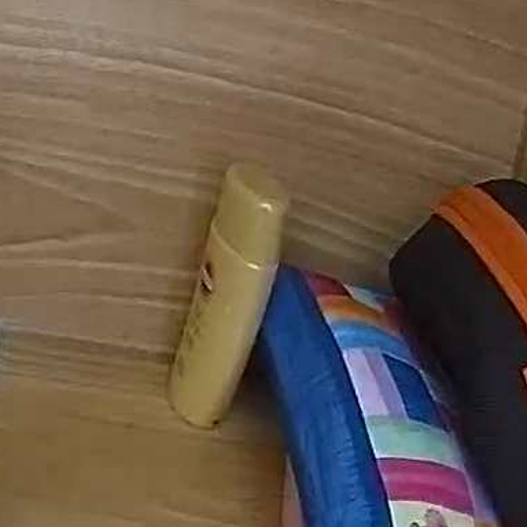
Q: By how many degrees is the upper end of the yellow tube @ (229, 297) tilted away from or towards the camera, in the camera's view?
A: 26 degrees towards
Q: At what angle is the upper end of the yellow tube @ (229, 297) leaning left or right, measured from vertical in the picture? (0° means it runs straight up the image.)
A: 15 degrees right
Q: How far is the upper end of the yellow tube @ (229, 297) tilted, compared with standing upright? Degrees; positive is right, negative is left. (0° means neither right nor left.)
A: -2
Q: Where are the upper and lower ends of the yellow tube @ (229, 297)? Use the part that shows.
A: (258, 166) and (190, 426)
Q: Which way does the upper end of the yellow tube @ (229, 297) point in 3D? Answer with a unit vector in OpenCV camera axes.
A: x=0.27, y=-0.88, z=-0.39
